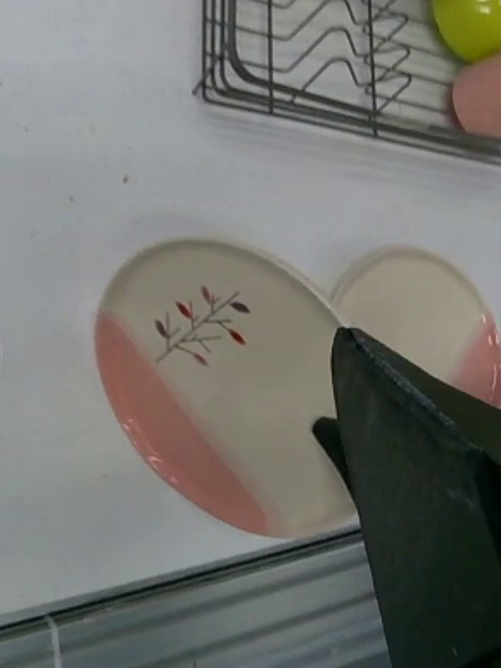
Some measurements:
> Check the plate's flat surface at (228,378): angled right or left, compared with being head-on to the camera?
Left.
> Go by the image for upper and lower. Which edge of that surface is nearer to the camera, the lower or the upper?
Upper.
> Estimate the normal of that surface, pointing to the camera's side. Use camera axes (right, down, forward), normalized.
[-0.44, 0.39, -0.81]
